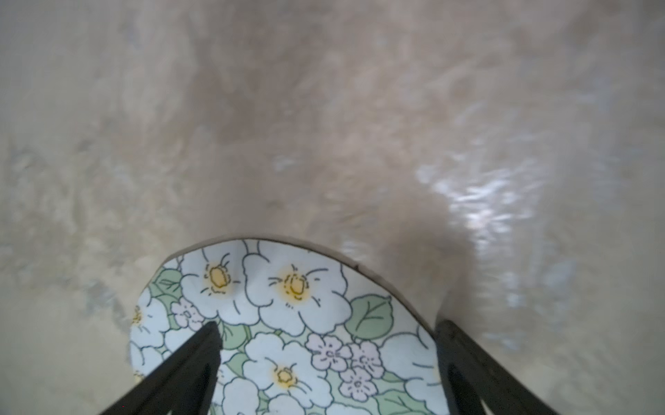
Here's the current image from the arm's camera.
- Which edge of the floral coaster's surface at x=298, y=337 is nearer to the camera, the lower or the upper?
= The upper edge.
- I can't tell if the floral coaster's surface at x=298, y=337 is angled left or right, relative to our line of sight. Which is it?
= Left.
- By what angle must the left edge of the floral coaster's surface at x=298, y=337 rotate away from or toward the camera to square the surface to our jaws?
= Turn it 11° toward the camera.
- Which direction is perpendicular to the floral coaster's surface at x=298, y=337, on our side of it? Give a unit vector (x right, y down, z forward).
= [-0.18, 0.25, -0.95]
